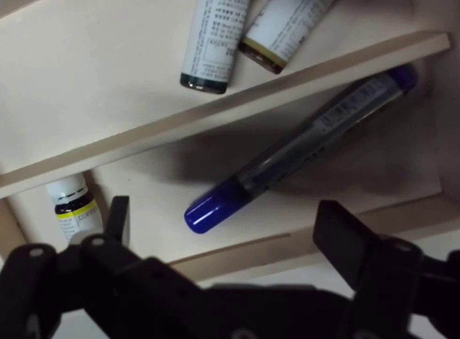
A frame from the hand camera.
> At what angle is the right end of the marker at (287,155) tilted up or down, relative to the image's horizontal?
36 deg up
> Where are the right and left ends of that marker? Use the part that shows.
(411,65) and (188,226)
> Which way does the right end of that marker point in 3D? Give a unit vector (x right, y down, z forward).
x=0.78, y=-0.60, z=-0.18
